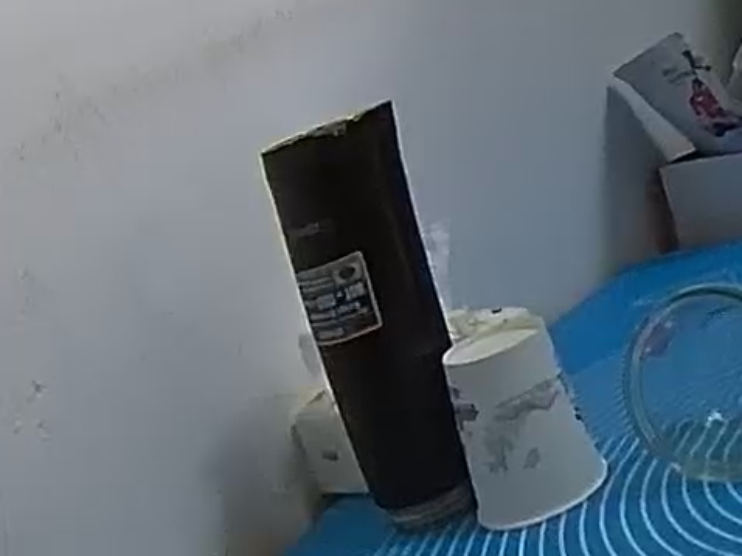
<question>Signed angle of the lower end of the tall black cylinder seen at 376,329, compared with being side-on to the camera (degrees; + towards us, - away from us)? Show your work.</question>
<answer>Ends: lower 440,534; upper 330,120
Axis, upper to lower (right, down, forward): [0.29, 0.94, 0.16]
Result: -12</answer>
